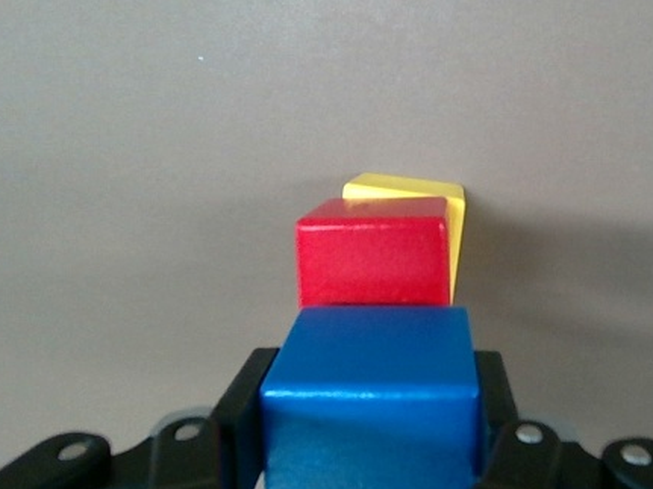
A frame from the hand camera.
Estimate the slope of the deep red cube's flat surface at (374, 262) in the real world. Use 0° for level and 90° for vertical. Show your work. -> Normal (right, down, forward): [-0.17, 0.20, -0.97]
Up: [-0.22, 0.22, -0.95]
Result: 3 degrees
